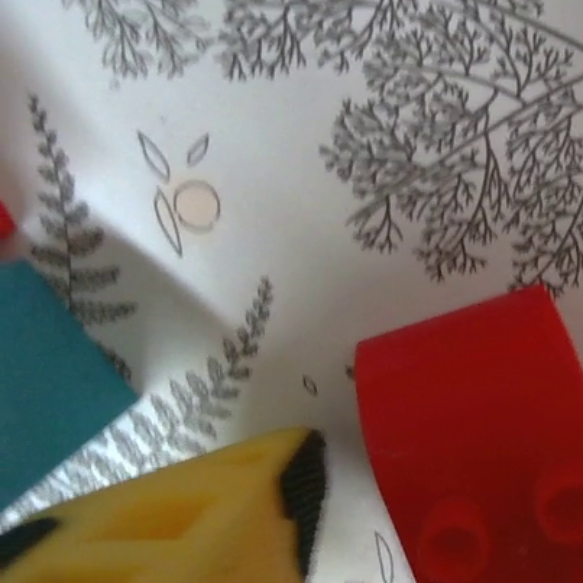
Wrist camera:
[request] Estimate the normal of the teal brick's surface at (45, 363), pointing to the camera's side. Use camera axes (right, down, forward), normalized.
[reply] [0.79, -0.52, -0.33]
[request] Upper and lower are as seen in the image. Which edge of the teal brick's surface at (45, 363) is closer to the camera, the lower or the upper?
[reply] Lower
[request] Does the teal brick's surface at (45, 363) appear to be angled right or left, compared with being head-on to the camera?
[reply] Right
